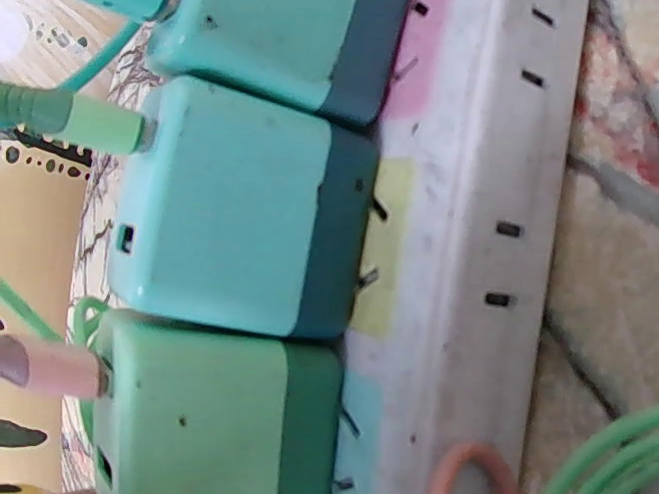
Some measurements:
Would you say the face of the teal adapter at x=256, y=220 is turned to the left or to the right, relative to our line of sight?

right

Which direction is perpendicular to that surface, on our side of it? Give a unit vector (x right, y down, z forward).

x=0.46, y=0.09, z=-0.88

